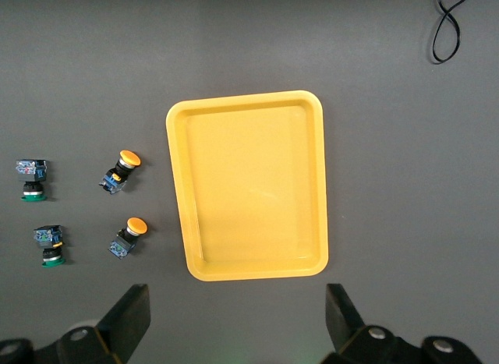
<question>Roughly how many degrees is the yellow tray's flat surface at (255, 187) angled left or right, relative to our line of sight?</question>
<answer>left by 3 degrees</answer>
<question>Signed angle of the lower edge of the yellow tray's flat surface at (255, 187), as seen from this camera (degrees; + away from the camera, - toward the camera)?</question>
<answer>13</answer>
